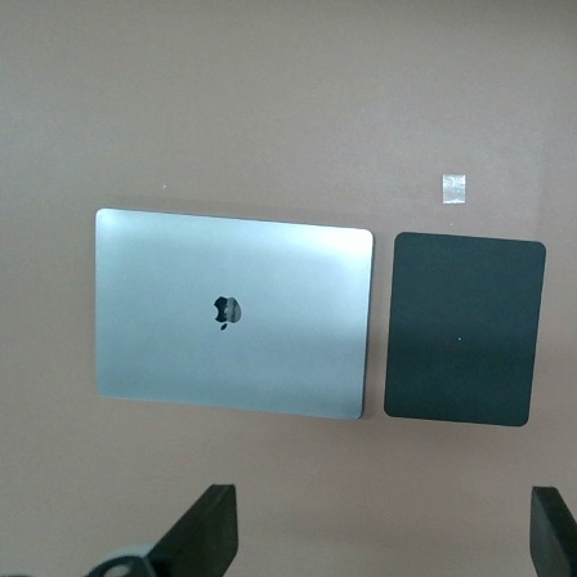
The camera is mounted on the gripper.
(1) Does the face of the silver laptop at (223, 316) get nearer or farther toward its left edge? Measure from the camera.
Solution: farther
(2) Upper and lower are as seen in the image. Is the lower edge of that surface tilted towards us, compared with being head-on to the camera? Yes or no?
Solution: no
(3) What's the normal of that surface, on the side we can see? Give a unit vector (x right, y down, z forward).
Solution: [-0.28, 0.10, -0.95]
